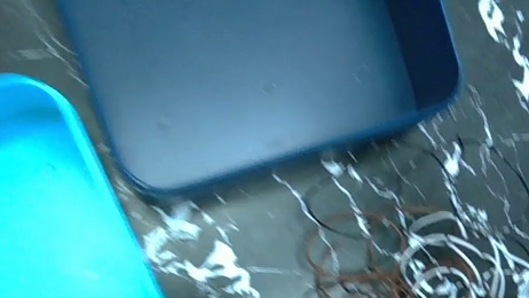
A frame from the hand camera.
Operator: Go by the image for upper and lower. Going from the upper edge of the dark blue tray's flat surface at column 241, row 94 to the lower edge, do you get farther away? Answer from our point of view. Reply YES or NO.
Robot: NO
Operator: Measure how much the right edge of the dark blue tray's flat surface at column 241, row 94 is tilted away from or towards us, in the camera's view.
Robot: Away by 8°
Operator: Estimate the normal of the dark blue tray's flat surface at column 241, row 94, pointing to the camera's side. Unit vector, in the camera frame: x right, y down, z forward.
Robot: x=0.17, y=-0.23, z=-0.96
